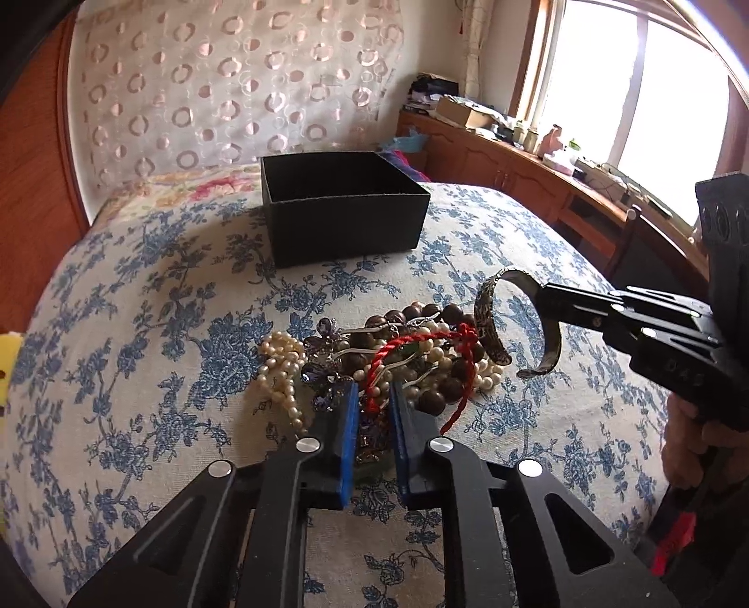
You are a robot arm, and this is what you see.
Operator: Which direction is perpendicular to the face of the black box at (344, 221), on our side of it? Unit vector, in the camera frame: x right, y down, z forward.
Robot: [0.38, 0.69, -0.61]
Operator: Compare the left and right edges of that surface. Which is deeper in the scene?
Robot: right
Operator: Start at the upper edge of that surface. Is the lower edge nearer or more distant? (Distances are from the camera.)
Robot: more distant
